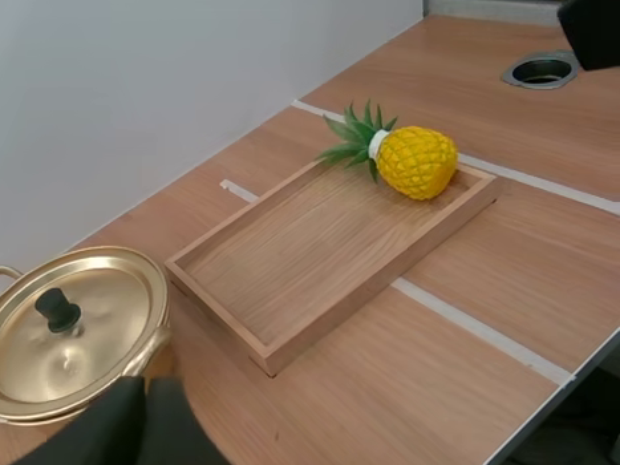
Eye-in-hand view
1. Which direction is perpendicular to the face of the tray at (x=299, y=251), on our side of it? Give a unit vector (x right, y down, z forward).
[-0.16, -0.74, -0.66]
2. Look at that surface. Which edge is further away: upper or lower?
Upper
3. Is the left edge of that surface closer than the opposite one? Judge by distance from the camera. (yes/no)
No
